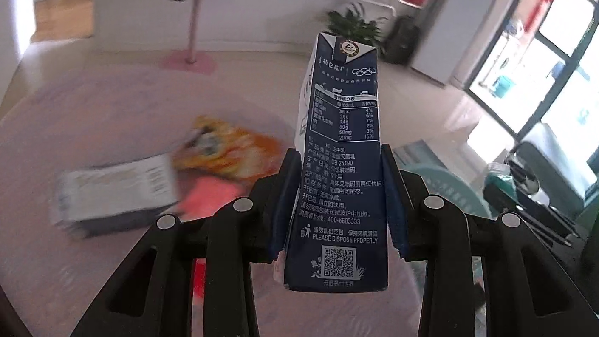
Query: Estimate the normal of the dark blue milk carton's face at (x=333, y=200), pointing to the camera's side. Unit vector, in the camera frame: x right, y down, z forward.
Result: (0.12, -0.38, -0.92)
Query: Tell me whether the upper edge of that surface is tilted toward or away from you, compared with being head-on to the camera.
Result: Away.
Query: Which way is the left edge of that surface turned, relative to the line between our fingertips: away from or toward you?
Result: Toward.
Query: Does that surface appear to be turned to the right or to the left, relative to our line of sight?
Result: Right.
